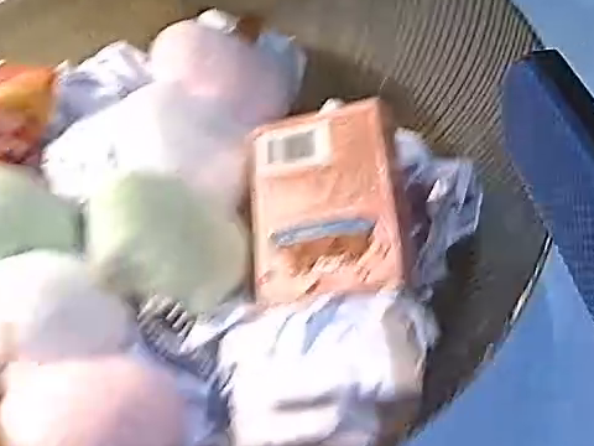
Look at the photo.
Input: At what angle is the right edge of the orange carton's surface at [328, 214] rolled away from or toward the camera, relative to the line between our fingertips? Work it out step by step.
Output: Normal (right, down, forward): [-0.34, -0.23, -0.91]
Line between the fingertips: [1.00, -0.02, 0.09]
Result: 25° toward
